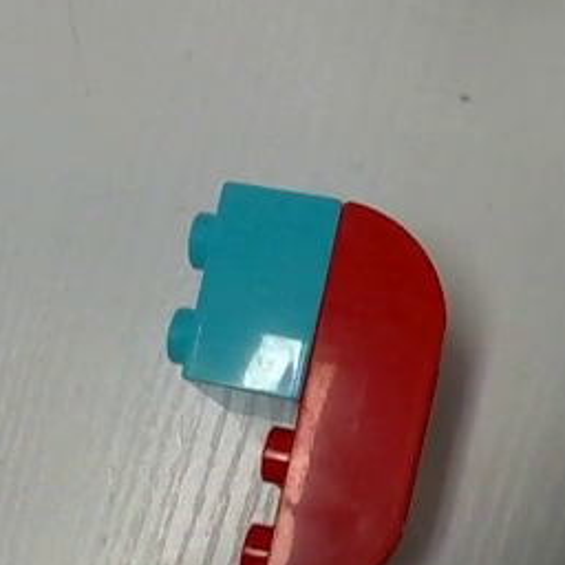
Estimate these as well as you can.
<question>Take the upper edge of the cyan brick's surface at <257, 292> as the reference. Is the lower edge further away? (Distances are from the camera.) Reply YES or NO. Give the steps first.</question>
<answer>Normal (right, down, forward): (-0.19, -0.30, -0.93)
Result: NO</answer>
